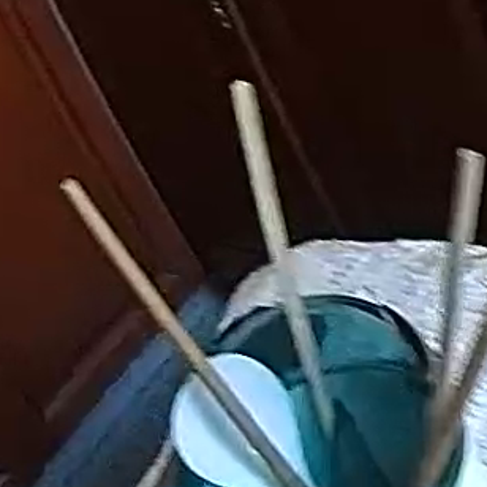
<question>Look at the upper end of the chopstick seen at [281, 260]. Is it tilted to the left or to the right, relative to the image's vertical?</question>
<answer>left</answer>
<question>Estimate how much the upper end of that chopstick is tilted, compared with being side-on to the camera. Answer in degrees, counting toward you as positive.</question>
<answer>14</answer>
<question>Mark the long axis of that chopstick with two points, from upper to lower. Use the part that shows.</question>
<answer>[240, 78] and [332, 439]</answer>
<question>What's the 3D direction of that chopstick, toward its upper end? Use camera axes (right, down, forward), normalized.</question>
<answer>[-0.25, -0.95, -0.21]</answer>
